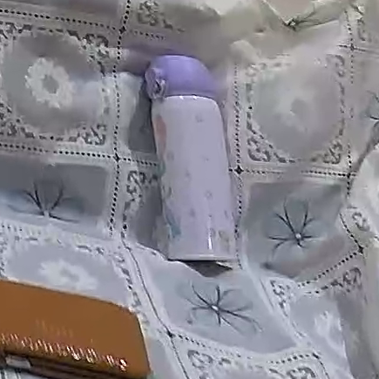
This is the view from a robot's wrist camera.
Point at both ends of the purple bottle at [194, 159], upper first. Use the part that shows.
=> [175, 54] and [206, 267]
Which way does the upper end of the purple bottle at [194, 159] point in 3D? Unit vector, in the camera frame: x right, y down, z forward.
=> (-0.07, -0.99, 0.14)
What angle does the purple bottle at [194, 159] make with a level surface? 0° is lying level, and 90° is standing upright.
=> 52 deg
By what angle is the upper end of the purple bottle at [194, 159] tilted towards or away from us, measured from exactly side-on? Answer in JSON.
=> {"direction": "away", "degrees": 11}
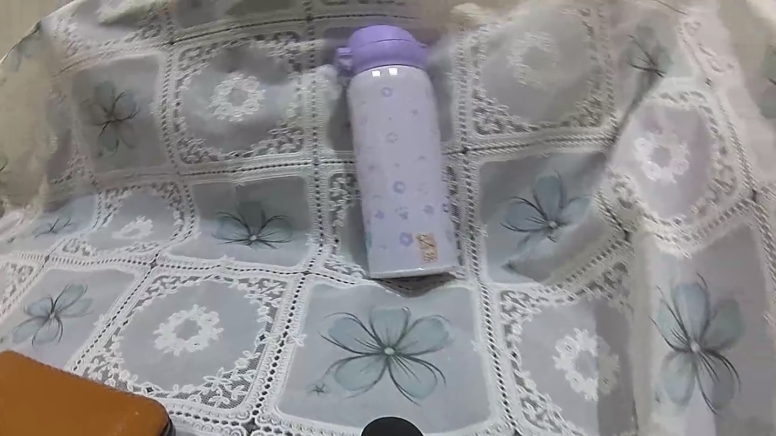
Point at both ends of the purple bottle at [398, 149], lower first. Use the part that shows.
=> [412, 277] and [379, 24]
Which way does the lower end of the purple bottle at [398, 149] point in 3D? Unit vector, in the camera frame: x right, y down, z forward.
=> (0.10, 0.99, -0.12)
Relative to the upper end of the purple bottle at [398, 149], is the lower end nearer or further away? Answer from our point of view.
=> nearer
